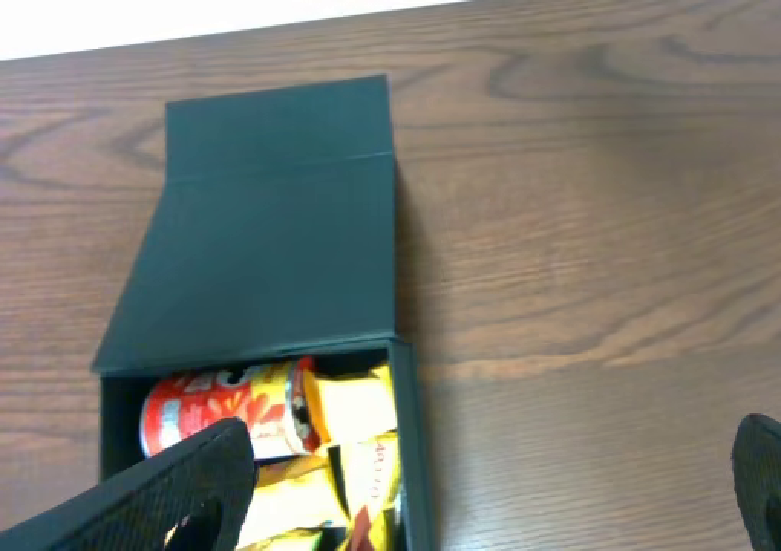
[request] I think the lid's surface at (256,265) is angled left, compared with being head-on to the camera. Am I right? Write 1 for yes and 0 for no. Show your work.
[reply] Normal (right, down, forward): (-0.21, -0.60, -0.77)
Result: 1
